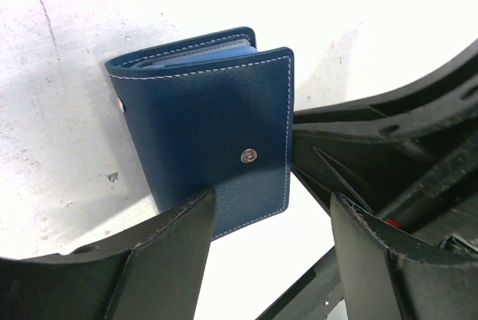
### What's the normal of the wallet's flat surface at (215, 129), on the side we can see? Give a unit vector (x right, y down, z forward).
(0.32, 0.51, -0.80)

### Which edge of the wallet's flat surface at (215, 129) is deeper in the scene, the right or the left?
Right

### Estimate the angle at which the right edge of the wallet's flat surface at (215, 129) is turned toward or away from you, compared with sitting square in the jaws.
Away by 27 deg

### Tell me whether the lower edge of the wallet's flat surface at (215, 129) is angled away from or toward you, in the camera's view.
Away

